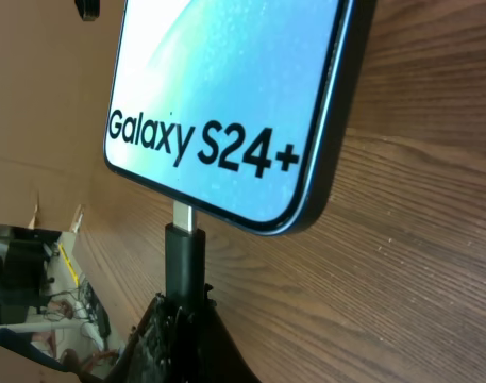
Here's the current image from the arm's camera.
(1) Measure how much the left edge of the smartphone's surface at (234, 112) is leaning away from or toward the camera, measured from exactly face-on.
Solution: away by 43°
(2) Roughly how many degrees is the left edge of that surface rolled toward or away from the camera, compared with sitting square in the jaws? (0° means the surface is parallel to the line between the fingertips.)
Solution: away by 48°
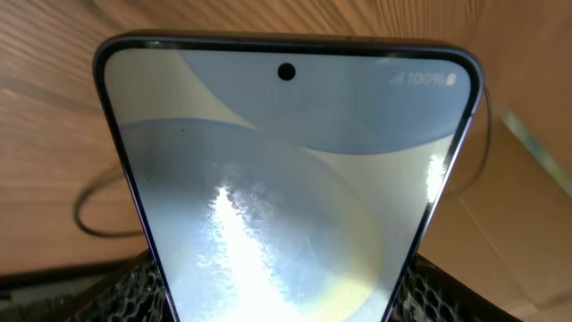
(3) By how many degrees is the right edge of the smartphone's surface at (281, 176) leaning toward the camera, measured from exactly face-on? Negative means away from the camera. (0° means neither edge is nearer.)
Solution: 3
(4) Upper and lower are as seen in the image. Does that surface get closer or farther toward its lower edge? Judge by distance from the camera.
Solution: farther
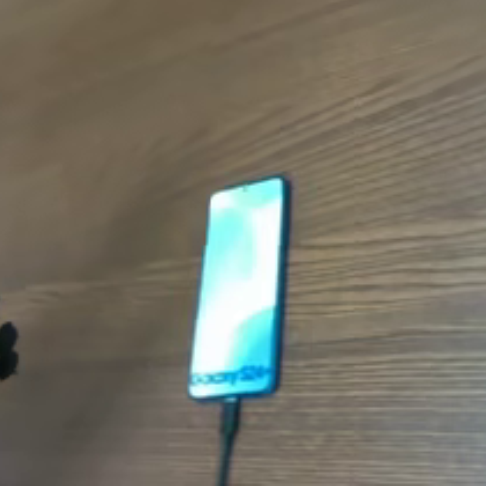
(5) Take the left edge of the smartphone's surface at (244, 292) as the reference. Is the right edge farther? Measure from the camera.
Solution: no
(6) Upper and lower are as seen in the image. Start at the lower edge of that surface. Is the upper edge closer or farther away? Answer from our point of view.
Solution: farther away
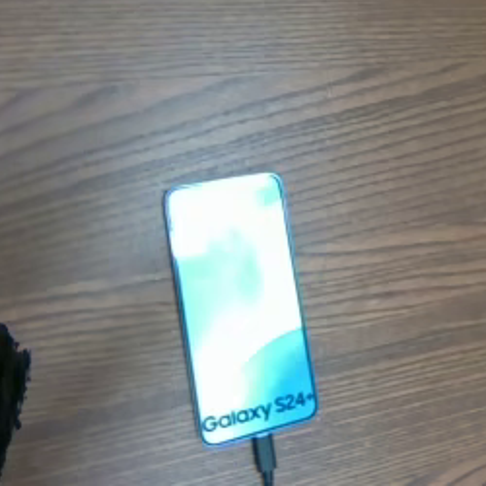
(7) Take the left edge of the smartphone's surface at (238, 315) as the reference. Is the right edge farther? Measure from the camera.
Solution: yes
